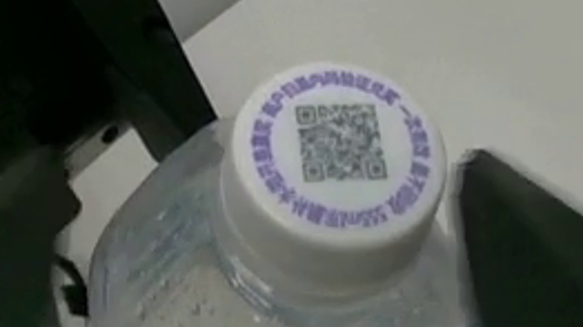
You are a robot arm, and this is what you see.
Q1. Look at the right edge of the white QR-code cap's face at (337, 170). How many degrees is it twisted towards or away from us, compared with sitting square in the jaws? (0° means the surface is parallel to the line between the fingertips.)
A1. 6° away from us

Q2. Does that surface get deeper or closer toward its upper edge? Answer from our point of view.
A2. deeper

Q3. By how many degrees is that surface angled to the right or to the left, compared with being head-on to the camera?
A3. 11° to the right

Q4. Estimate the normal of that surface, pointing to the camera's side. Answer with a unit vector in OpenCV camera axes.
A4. (0.12, -0.46, -0.88)

